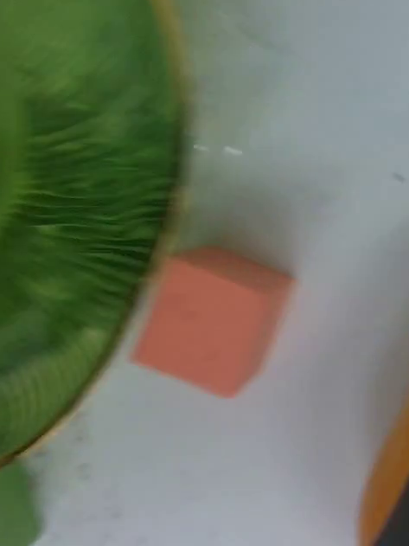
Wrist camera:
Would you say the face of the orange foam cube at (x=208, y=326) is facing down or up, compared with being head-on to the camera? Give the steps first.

Normal (right, down, forward): (-0.36, 0.08, -0.93)
Result: down

